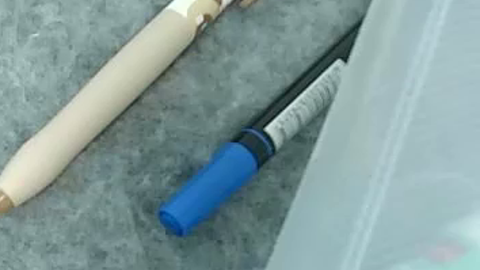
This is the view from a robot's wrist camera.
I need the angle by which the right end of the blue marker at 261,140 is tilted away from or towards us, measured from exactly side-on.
away from us by 36 deg

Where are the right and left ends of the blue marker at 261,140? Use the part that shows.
370,34 and 167,230

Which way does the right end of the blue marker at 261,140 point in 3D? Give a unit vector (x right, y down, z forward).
x=0.60, y=-0.58, z=0.55

